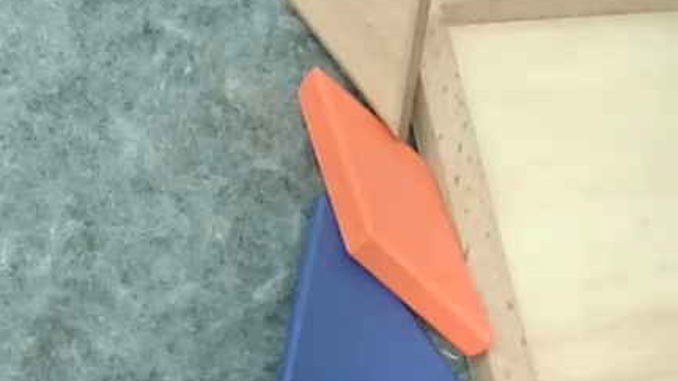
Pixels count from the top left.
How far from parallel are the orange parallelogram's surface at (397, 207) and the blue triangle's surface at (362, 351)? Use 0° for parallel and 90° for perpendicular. 22 degrees
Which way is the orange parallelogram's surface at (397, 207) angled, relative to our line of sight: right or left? right
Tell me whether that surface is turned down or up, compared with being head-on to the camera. up
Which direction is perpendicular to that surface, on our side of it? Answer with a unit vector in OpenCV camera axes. x=0.63, y=-0.55, z=-0.54
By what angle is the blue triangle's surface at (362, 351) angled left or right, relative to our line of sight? 27 degrees right
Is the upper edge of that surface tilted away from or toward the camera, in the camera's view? away from the camera
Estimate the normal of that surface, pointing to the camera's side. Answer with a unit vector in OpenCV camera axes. x=0.40, y=-0.42, z=-0.81
